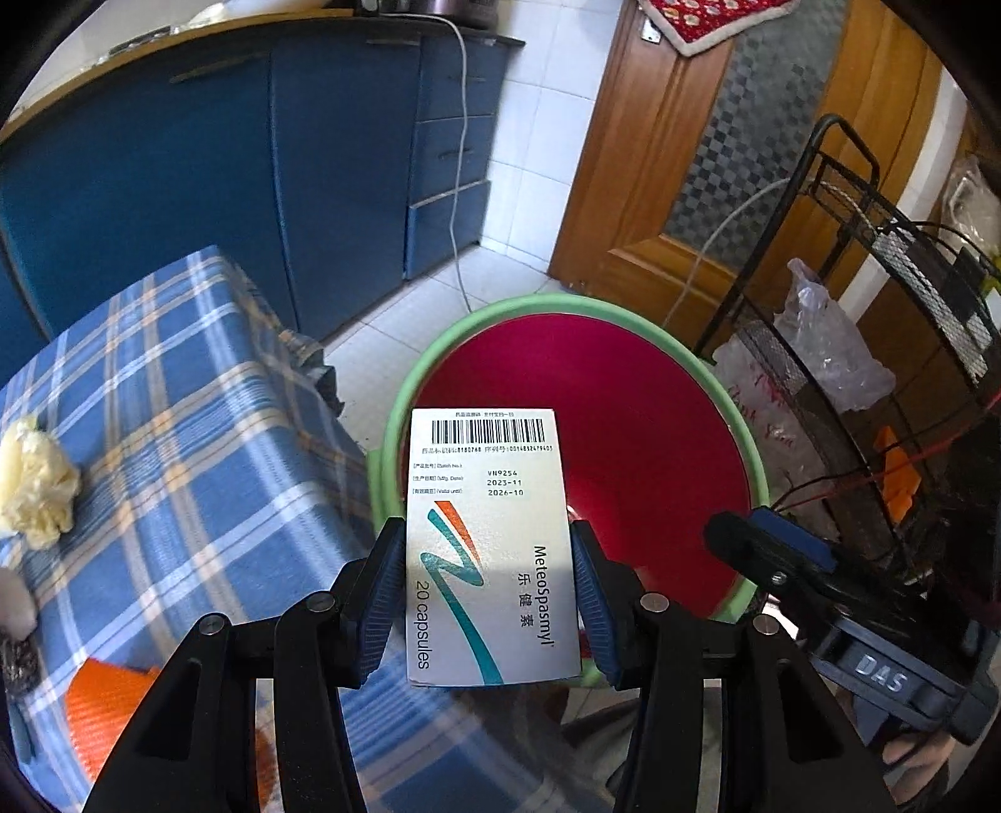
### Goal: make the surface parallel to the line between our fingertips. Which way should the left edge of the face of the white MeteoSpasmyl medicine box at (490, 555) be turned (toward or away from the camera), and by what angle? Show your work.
Normal (right, down, forward): [0.07, -0.51, -0.86]
Line between the fingertips: [1.00, 0.01, 0.03]
Result: turn it 2 degrees away from the camera

